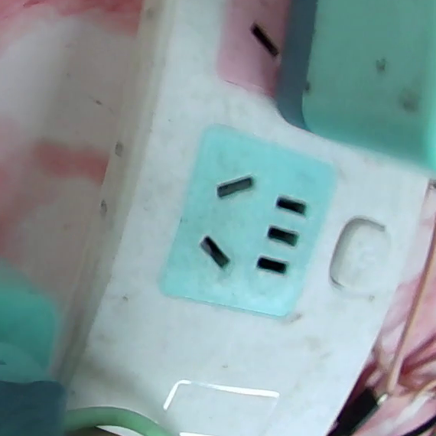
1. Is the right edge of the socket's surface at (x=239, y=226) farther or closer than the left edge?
farther
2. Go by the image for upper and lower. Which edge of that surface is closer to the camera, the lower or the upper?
upper
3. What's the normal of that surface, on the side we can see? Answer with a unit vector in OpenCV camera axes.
[0.31, 0.24, -0.92]
